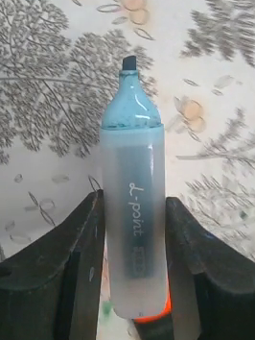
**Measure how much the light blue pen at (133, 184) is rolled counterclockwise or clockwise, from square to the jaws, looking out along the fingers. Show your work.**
Ends: upper (126, 56); lower (139, 318)
Axis, lower to upper (right, down, forward): (-0.05, -0.95, -0.31)
Fingers: (0.02, -0.79, 0.61)
Result: 3 degrees counterclockwise

